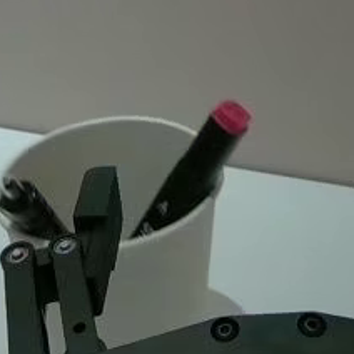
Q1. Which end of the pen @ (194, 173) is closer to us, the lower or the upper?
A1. The upper end.

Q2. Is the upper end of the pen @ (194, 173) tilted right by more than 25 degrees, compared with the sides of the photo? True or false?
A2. True.

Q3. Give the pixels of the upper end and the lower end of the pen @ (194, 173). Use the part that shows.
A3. (243, 107) and (142, 243)

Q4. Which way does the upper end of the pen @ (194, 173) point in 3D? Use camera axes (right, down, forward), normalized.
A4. [0.47, -0.64, -0.61]

